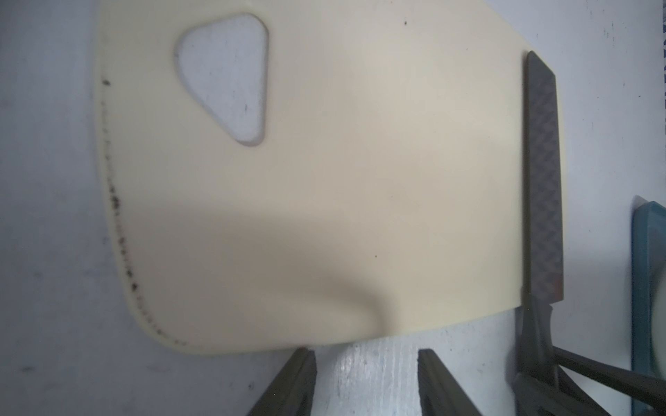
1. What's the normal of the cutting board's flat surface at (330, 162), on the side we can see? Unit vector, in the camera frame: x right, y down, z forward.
(0.43, -0.05, -0.90)
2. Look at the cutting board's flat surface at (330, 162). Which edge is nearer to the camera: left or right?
Left.
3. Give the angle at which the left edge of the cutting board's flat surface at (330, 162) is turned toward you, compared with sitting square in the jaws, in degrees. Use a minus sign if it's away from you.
27
